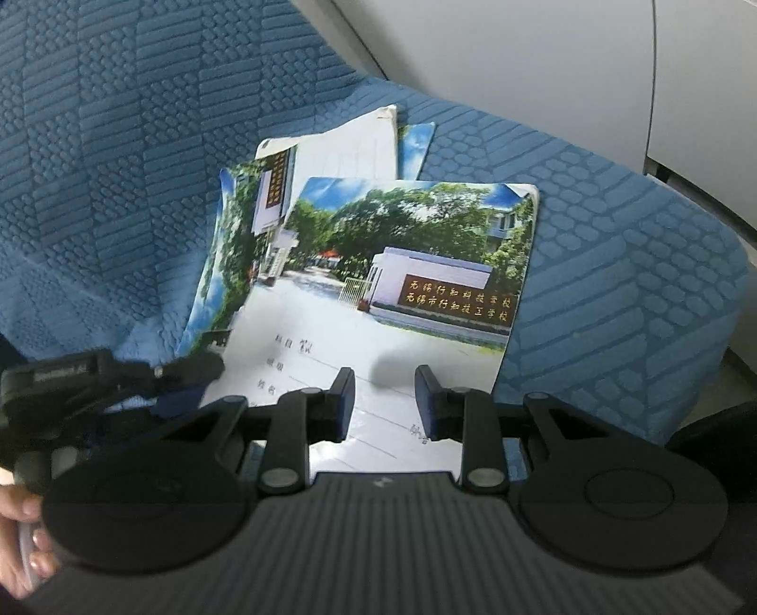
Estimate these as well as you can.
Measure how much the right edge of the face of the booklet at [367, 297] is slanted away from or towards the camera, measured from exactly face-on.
towards the camera by 33 deg
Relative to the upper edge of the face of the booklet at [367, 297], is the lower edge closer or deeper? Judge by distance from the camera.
closer
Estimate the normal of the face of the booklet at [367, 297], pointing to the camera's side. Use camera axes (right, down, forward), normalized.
x=-0.49, y=-0.31, z=-0.82
